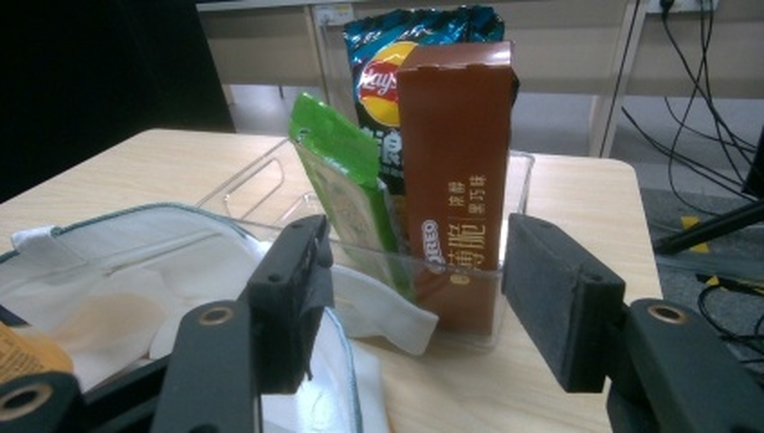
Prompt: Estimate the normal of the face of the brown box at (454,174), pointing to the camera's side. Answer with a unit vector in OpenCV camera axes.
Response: x=-0.27, y=0.59, z=-0.76

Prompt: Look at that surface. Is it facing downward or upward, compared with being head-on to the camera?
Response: Down

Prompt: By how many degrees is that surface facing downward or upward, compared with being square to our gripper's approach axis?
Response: Down by 20 deg

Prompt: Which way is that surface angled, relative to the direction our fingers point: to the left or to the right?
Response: Left

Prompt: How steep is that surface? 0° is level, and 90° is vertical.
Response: 90 deg

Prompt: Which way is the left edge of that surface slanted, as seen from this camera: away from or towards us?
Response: Away

